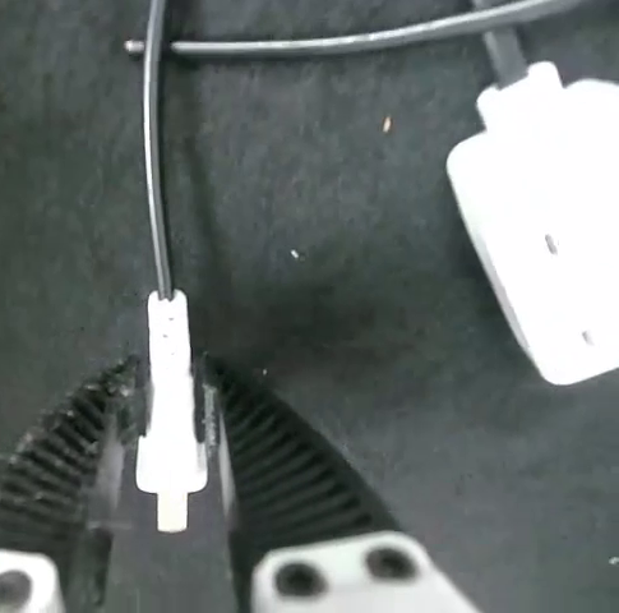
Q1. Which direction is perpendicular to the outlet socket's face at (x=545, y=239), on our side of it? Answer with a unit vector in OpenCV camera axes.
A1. [-0.02, 0.33, -0.94]

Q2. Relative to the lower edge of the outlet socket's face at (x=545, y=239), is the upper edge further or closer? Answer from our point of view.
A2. closer

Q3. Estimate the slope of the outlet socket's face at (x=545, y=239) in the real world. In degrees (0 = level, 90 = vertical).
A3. 14°

